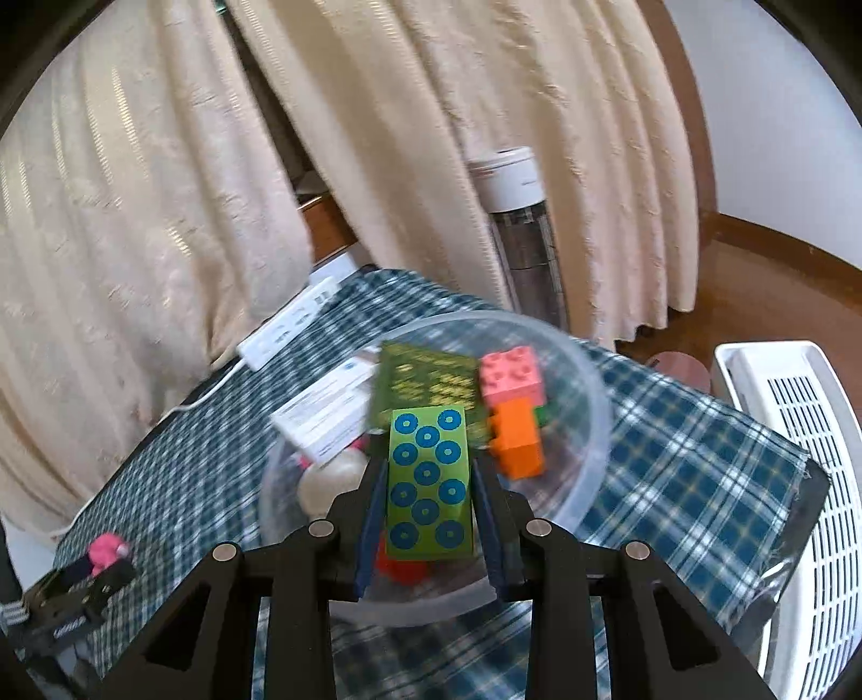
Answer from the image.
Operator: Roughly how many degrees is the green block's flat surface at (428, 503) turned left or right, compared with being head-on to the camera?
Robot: left by 6 degrees
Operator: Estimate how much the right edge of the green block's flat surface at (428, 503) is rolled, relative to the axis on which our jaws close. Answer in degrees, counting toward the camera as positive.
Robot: 5
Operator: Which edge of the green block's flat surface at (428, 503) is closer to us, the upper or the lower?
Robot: lower
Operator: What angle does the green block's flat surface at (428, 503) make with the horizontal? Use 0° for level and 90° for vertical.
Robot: 25 degrees
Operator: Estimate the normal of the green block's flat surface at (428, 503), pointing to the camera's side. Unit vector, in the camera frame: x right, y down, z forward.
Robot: x=-0.09, y=-0.58, z=-0.81
